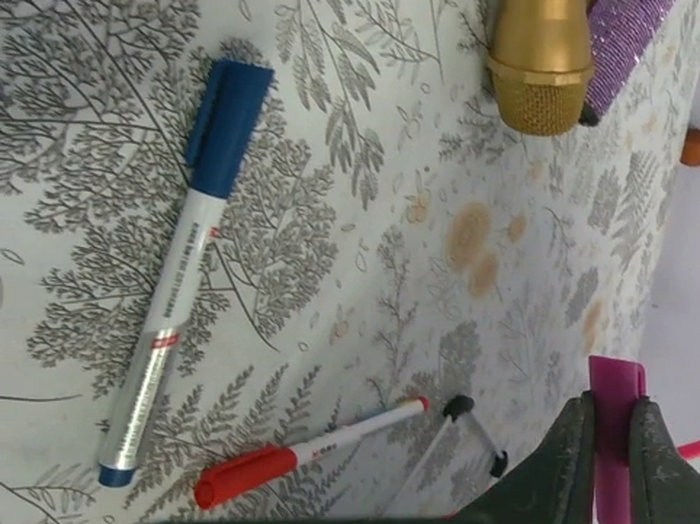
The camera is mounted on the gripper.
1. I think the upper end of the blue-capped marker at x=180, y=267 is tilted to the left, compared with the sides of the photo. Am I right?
No
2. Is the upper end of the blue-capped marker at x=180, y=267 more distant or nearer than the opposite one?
Nearer
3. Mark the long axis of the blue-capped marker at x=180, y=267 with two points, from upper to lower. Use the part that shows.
x=249, y=60 and x=109, y=486
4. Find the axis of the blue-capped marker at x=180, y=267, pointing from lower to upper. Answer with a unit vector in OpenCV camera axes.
[0.33, -0.92, -0.18]
